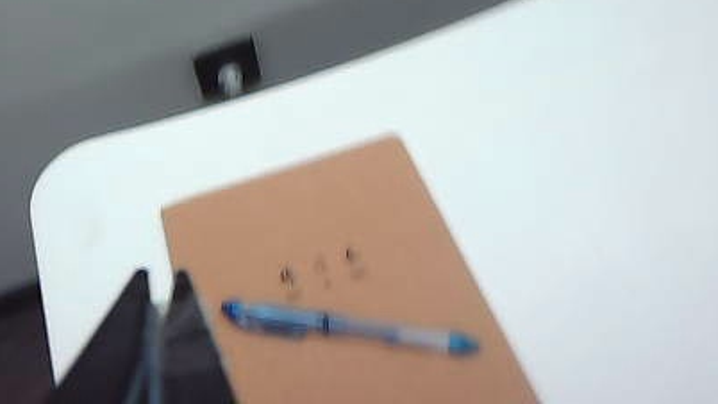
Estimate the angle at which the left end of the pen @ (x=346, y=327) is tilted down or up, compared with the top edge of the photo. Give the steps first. Ends: left (x=221, y=312); right (x=477, y=344)
Result: Up by 7 degrees.
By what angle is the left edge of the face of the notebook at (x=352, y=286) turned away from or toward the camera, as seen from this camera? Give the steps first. Normal (right, down, forward): x=-0.05, y=-0.58, z=-0.81
Result: Away by 4 degrees.
